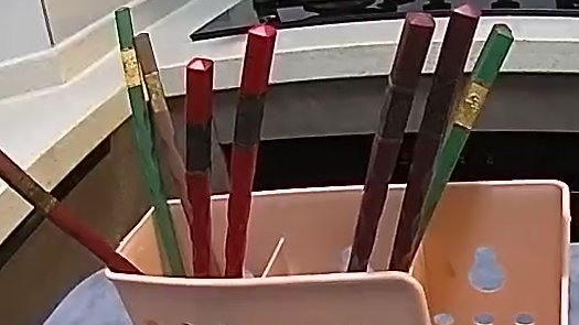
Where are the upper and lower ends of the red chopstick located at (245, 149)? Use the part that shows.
(263, 23) and (233, 277)
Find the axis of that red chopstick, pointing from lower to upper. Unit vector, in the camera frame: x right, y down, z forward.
(0.12, -0.81, -0.57)
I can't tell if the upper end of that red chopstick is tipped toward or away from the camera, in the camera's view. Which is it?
Toward the camera
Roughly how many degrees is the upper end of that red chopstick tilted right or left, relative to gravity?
Right by 17 deg
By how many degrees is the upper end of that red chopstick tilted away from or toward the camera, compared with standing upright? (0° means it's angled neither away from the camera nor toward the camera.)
Toward the camera by 15 deg
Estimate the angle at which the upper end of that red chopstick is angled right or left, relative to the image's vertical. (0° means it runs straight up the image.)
Right by 7 deg
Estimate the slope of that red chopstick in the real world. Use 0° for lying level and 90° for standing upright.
68 deg
